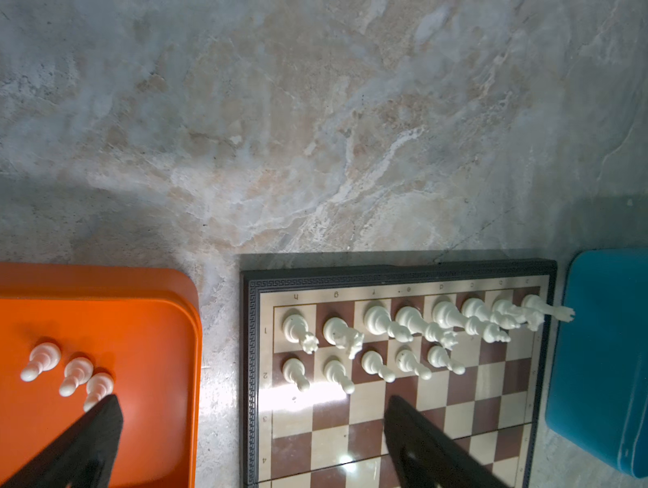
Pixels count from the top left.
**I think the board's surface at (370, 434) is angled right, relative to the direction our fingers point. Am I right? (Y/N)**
Y

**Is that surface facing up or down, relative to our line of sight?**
Down.

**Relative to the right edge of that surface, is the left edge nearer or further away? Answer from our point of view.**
Nearer.

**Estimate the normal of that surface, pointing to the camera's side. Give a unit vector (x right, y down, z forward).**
[0.46, 0.10, -0.88]

